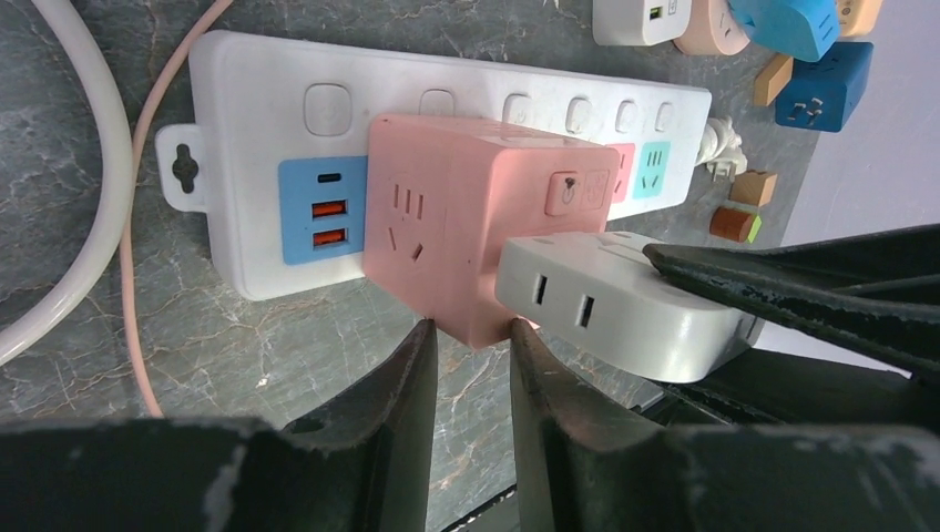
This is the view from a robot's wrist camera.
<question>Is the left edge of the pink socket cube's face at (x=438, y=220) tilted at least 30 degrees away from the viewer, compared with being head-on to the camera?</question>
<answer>yes</answer>
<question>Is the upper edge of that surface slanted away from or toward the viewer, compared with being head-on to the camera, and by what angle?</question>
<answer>toward by 5 degrees</answer>
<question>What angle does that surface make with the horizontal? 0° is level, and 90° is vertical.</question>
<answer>89 degrees</answer>
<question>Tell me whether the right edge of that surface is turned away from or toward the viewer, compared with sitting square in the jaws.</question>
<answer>toward</answer>
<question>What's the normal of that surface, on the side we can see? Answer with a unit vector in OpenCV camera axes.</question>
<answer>[-0.75, 0.11, -0.65]</answer>
